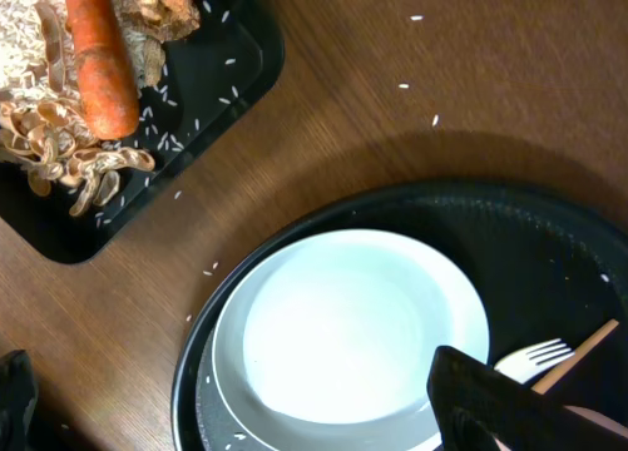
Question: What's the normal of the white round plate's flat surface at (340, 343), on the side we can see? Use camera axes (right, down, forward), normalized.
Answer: x=0.14, y=0.27, z=-0.95

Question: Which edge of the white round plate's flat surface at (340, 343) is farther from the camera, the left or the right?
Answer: Right.

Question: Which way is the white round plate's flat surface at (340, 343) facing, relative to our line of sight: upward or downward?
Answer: Down.

